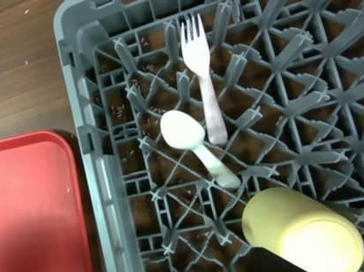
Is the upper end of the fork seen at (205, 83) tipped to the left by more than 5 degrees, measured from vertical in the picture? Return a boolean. true
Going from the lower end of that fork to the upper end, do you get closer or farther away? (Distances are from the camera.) closer
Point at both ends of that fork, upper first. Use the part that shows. (187, 16) and (221, 145)
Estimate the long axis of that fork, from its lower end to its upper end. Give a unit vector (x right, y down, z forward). [-0.27, -0.82, -0.50]
